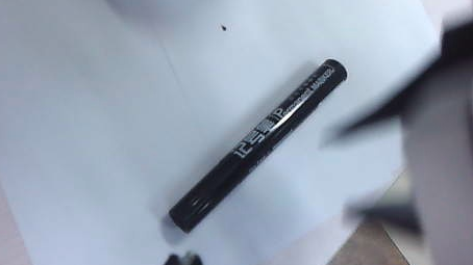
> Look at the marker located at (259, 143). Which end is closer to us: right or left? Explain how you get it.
Ends: left (175, 223); right (341, 65)
Axis, right to left (right, down, forward): (-0.68, 0.61, -0.40)
Result: left
